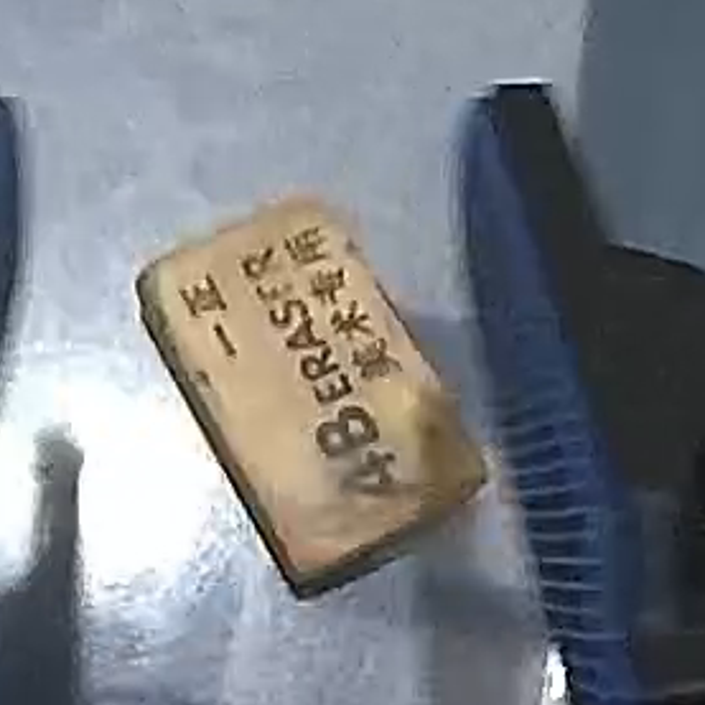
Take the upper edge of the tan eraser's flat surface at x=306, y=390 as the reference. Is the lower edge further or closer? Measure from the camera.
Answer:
Closer
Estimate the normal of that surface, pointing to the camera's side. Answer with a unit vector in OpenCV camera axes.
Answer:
[0.09, -0.26, -0.96]
